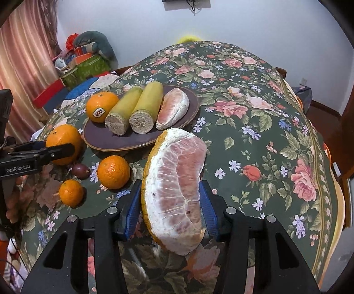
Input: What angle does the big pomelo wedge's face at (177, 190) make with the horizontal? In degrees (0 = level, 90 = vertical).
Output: 29°
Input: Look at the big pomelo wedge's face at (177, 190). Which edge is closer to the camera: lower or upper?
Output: lower
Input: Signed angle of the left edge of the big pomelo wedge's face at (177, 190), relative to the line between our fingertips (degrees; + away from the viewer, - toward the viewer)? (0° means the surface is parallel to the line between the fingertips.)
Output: -19
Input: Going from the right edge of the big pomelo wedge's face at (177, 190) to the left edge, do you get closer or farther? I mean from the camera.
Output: closer
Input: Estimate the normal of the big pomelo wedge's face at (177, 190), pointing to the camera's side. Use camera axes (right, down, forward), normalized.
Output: [0.37, -0.53, -0.76]
